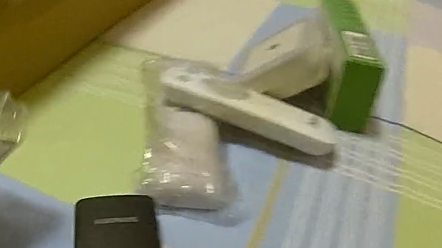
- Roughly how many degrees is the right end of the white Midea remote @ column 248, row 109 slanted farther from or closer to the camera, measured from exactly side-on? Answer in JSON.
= {"direction": "closer", "degrees": 1}
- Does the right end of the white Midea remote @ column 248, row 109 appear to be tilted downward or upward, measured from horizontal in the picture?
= Down
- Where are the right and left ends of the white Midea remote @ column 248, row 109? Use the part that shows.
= column 334, row 145 and column 159, row 78
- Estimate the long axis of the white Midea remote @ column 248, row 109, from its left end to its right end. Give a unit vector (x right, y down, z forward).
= (0.94, 0.35, -0.05)
